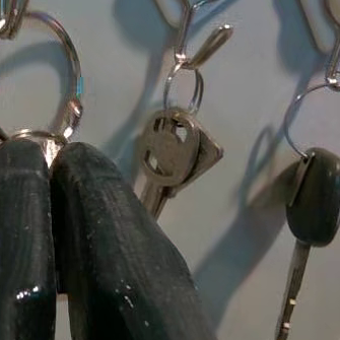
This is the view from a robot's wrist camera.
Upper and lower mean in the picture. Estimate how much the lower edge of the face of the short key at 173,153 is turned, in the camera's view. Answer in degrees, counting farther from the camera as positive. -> 5
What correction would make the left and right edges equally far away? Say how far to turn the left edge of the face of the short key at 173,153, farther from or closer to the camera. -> Turn it 28 deg closer to the camera.
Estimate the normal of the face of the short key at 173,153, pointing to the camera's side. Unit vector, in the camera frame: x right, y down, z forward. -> [-0.48, 0.11, -0.87]
